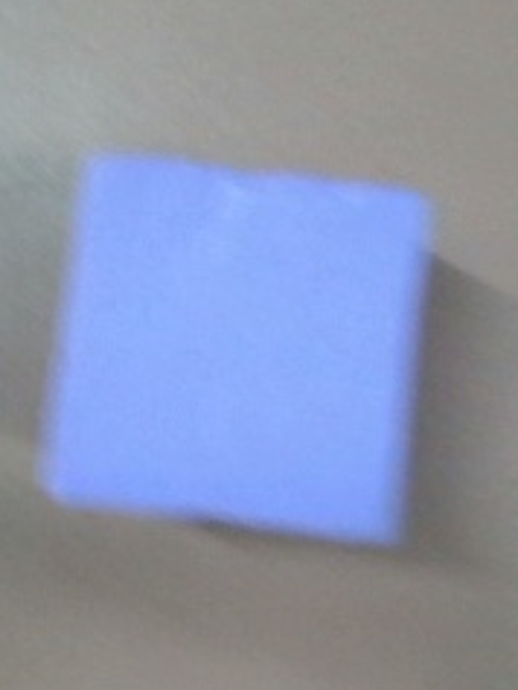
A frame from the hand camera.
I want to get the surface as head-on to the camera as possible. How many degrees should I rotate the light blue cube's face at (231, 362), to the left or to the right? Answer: Turn it to the right by 3°.
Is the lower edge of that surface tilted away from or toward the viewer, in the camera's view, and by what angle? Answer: 0°.
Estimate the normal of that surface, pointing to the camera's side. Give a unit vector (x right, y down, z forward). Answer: [-0.03, -0.01, -1.00]
